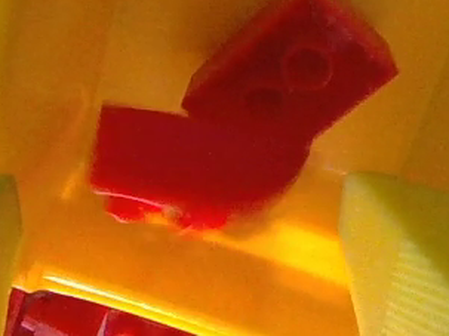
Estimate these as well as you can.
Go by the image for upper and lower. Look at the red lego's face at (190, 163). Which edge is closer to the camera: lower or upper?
The lower edge.

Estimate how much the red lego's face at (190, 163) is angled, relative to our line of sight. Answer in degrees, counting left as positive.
-1

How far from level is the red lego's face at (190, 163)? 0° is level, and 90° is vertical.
44°.

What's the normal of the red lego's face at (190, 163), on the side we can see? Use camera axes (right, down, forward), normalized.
x=0.07, y=-0.21, z=-0.97

